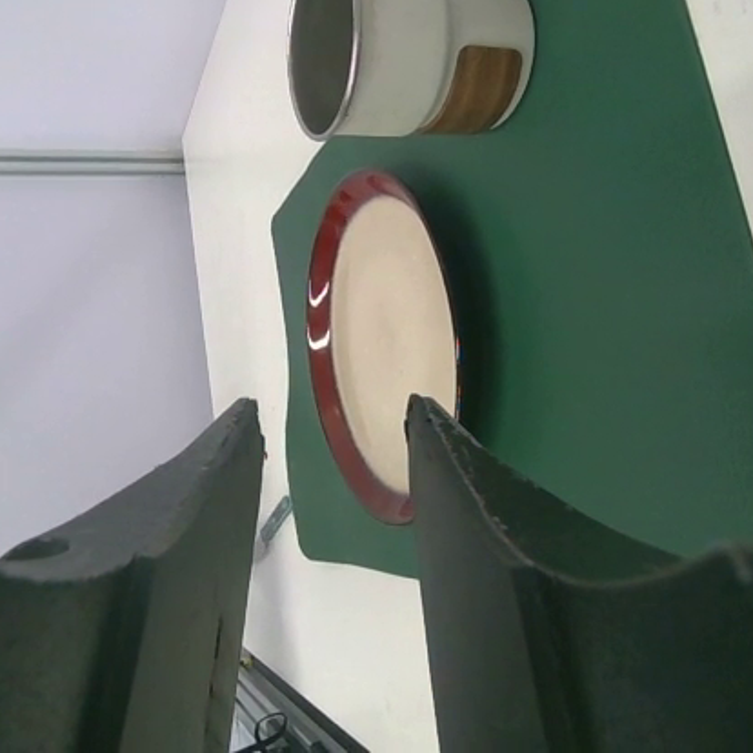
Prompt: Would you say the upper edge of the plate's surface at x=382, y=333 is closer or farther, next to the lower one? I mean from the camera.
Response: closer

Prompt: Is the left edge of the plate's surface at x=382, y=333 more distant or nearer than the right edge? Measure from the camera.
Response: more distant

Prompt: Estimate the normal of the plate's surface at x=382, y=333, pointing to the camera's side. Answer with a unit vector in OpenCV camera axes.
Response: [-0.90, 0.11, -0.43]

